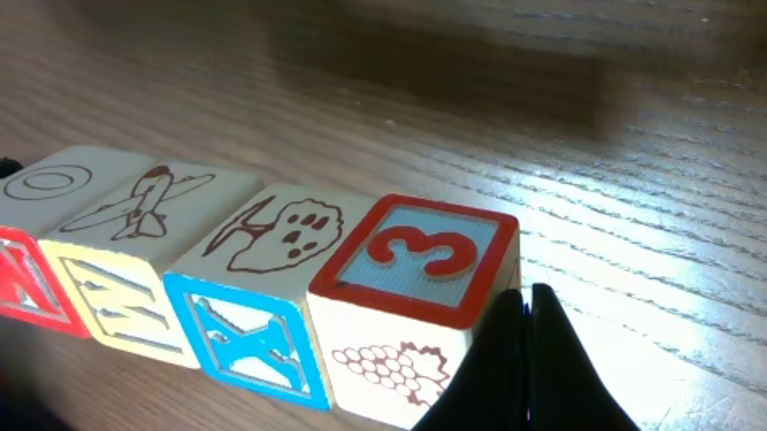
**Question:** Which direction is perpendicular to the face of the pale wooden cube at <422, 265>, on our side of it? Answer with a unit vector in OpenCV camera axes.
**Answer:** (-0.17, -0.77, -0.62)

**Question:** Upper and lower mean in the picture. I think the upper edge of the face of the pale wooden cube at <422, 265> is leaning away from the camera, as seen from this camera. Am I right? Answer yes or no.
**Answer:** yes

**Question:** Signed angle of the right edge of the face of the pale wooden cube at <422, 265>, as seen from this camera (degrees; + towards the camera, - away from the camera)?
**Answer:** 11

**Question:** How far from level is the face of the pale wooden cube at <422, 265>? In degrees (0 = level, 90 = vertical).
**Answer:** 74 degrees

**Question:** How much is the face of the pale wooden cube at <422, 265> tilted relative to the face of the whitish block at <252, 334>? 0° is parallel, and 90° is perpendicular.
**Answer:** 86 degrees

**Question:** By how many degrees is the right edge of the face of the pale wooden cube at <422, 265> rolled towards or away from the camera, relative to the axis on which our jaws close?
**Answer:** 2 degrees towards the camera

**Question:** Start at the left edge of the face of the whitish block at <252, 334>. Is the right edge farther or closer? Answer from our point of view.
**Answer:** closer

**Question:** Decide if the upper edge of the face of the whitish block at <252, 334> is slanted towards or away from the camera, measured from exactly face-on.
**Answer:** towards the camera

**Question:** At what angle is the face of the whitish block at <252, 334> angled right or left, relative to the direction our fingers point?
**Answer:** 16 degrees left

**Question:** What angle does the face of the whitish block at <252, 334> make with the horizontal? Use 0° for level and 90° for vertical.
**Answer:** 14 degrees

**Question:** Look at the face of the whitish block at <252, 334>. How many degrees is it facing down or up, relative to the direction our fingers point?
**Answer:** 4 degrees down

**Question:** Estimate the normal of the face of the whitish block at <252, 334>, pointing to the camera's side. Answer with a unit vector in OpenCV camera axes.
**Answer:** (-0.47, 0.57, -0.68)

